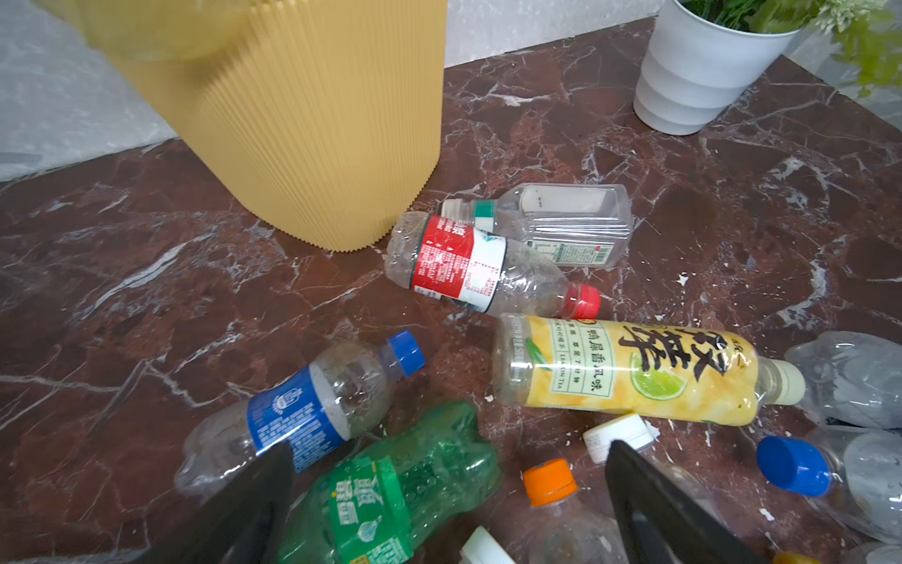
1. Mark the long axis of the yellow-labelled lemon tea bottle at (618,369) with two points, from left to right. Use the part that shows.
(493,355) and (805,390)
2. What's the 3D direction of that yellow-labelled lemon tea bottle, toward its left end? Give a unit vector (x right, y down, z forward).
(-0.99, -0.11, -0.01)
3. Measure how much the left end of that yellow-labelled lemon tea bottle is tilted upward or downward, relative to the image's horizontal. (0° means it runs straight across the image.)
6° upward
